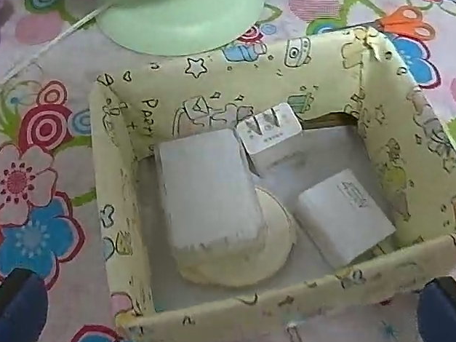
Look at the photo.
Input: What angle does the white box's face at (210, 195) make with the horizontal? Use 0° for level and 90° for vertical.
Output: 3 deg.
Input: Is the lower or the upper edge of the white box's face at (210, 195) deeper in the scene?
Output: The upper edge.
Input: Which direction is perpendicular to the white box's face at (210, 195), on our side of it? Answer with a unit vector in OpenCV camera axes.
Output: x=-0.04, y=-0.50, z=-0.87
